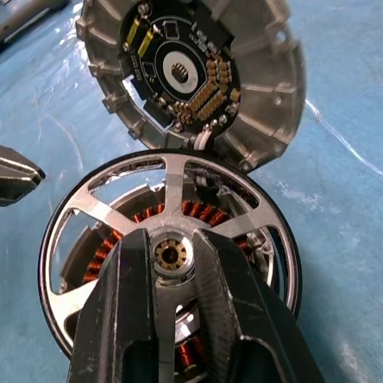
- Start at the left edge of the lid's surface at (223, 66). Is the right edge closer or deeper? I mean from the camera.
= Closer.
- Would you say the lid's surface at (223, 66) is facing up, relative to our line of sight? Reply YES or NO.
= NO
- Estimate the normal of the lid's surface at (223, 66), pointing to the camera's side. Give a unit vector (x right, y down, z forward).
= x=-0.66, y=0.51, z=-0.56
